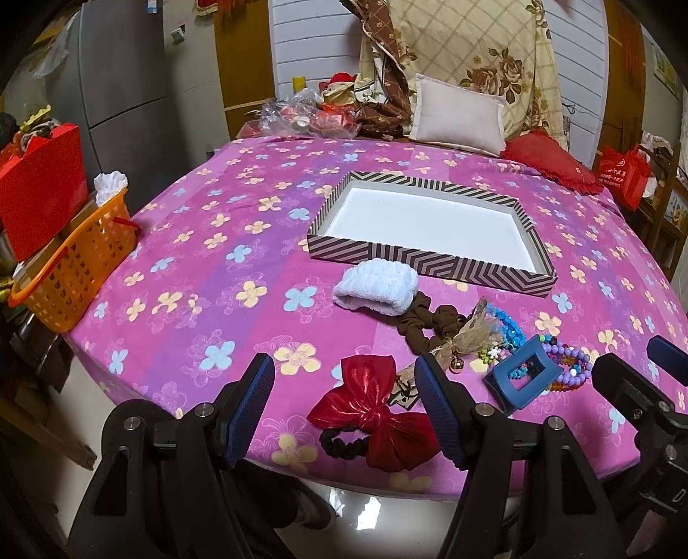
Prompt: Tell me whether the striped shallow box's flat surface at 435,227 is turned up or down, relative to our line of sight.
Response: up

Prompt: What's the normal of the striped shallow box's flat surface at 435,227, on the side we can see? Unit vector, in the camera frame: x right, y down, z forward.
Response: x=-0.04, y=-0.70, z=-0.71

